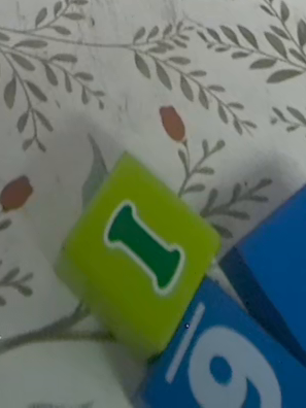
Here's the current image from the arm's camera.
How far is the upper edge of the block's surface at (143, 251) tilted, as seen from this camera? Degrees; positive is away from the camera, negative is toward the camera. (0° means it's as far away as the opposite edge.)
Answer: 12
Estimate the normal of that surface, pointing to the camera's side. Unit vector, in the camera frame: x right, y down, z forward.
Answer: (0.14, -0.26, -0.96)
